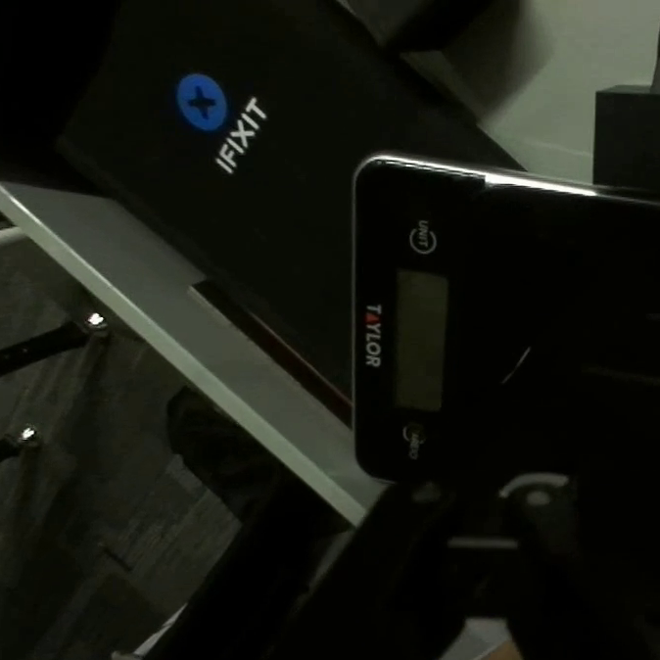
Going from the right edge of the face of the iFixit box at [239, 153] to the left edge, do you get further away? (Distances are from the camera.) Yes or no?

yes

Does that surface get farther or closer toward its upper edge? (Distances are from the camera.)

closer

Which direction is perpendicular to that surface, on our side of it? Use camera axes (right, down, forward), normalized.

[-0.50, 0.35, -0.80]

